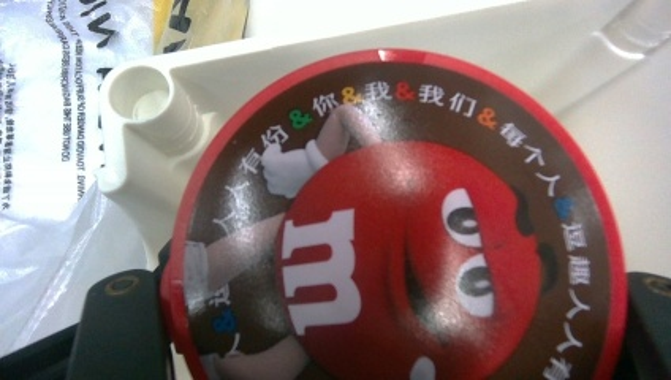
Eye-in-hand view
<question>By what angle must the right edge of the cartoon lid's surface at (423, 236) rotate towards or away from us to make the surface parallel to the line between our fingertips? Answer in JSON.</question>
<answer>{"turn": "away", "degrees": 1}</answer>
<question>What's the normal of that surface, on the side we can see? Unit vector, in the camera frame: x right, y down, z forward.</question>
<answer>x=-0.01, y=-0.11, z=-0.99</answer>
